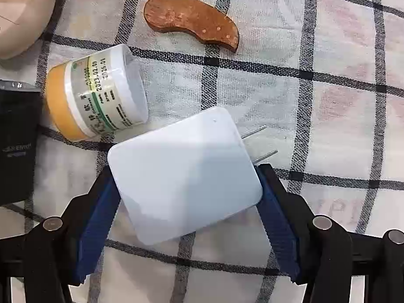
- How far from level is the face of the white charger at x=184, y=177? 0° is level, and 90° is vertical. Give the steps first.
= Normal (right, down, forward): (0.03, -0.09, -1.00)
Up: (-0.01, 0.08, -1.00)
Result: 10 degrees.
